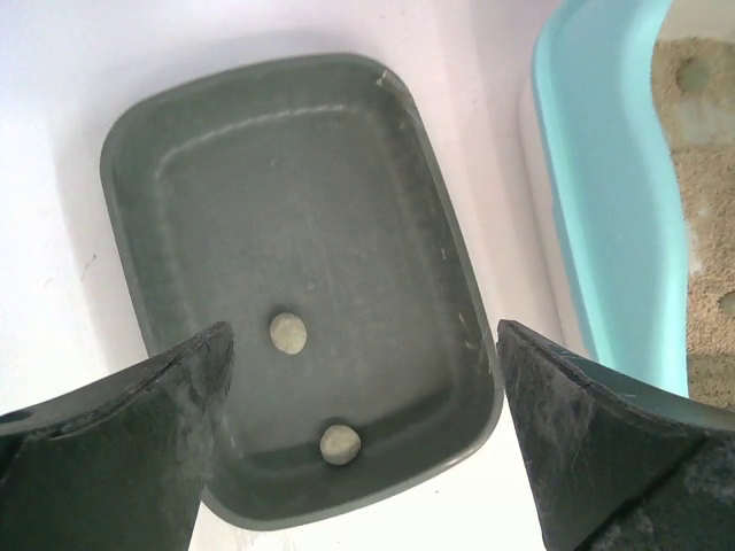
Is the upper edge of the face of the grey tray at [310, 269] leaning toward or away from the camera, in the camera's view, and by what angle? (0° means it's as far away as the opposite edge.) 5° away
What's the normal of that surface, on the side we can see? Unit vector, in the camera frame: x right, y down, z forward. x=0.12, y=-0.07, z=-0.99
